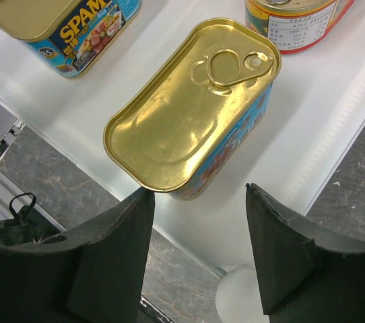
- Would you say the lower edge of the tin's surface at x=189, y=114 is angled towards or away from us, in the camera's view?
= Towards.
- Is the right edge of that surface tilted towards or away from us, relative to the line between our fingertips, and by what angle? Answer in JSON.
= {"direction": "towards", "degrees": 8}
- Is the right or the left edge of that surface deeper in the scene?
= The left edge.
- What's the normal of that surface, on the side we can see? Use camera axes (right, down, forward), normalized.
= x=-0.21, y=-0.30, z=-0.93
